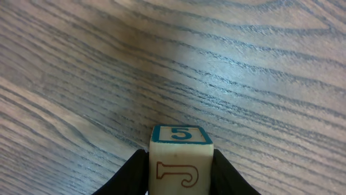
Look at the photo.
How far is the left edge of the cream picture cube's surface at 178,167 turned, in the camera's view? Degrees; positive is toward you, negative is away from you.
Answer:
6
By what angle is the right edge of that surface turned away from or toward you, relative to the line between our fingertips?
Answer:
away by 4°
